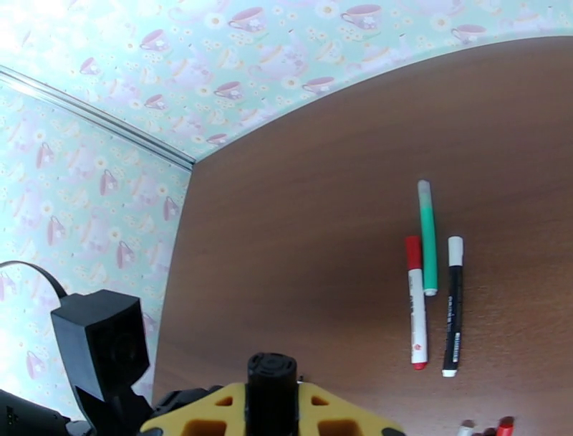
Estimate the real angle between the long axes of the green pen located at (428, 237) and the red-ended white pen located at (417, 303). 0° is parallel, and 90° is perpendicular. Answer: 4°
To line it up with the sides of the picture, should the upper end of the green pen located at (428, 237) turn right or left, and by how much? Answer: Turn it right by 4°
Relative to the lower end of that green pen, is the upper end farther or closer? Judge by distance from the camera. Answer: Farther
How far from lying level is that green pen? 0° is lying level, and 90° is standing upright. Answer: 0°
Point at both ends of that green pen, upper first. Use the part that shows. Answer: (422, 180) and (430, 295)
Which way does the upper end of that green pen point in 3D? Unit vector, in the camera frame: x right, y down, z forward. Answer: (0.09, -0.91, 0.39)
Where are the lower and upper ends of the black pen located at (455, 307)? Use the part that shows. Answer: (449, 376) and (454, 236)
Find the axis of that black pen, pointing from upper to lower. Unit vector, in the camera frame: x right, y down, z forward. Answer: (-0.12, 0.92, -0.37)
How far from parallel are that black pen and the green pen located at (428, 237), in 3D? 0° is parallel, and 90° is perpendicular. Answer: 2°
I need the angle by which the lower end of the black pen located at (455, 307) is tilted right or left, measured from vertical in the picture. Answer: Left by 2°
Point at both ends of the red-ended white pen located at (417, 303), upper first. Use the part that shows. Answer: (411, 236) and (419, 369)
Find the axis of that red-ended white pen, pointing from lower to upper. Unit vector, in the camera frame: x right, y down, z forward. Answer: (0.03, -0.89, 0.45)
